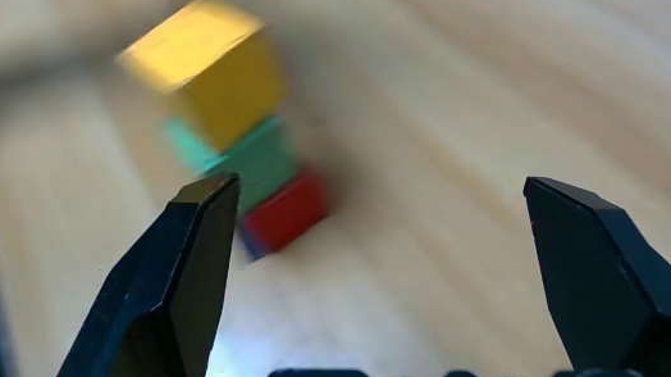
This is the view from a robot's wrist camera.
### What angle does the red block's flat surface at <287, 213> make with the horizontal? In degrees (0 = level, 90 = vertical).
88°.

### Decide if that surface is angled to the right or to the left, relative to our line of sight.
Right.

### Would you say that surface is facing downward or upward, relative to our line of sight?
Down.

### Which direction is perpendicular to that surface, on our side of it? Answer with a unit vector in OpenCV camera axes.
(0.61, 0.56, -0.55)

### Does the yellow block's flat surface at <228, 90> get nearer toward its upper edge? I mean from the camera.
Yes.

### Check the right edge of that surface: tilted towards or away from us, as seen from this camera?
Away.

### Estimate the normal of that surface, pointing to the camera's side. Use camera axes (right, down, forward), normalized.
(0.64, 0.50, -0.59)

